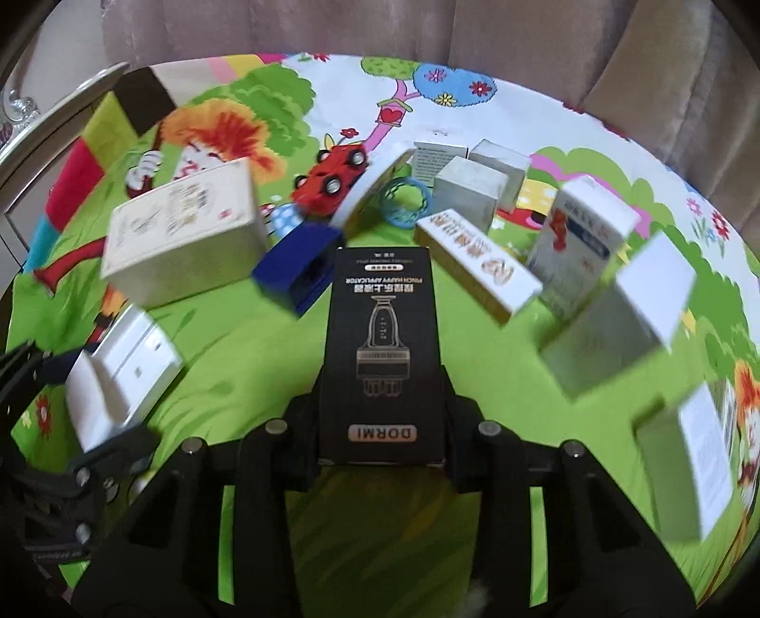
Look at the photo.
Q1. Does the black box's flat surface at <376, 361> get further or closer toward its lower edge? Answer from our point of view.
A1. Closer.

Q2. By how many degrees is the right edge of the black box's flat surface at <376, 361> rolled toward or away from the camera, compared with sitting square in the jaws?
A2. 2° toward.

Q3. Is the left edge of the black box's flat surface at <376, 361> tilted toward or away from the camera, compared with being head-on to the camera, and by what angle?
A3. 3° away.

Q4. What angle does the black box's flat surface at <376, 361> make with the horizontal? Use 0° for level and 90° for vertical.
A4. 3°.

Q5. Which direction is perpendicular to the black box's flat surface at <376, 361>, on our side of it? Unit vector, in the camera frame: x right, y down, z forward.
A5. x=-0.03, y=-0.54, z=-0.84

